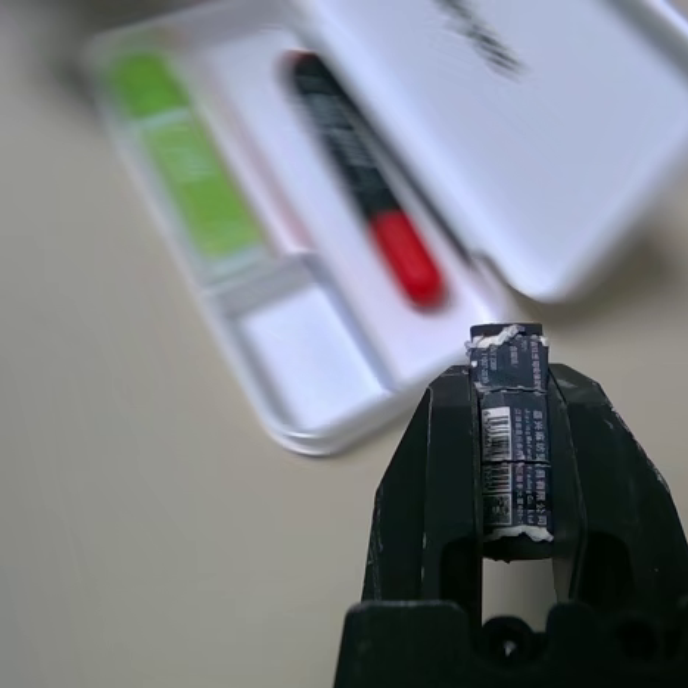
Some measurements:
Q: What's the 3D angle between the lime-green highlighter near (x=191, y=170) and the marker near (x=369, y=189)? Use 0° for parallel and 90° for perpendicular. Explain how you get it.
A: Ends: lower (x=245, y=270); upper (x=128, y=53)
Axis, upper to lower (right, down, forward): (0.45, 0.79, -0.41)
Other ends: upper (x=298, y=55); lower (x=431, y=306)
Other axis, lower to upper: (-0.37, -0.82, 0.44)
Result: 5°
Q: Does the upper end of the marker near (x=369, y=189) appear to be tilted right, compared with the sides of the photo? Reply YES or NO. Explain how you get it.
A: Ends: upper (x=298, y=55); lower (x=431, y=306)
Result: NO
